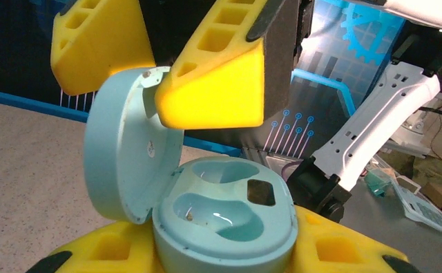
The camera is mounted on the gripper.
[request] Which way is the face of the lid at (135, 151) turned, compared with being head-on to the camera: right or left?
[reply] right
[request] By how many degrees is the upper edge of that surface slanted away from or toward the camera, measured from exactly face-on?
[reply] toward the camera by 3°
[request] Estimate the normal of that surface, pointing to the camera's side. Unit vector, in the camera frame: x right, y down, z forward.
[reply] (1.00, 0.00, -0.08)
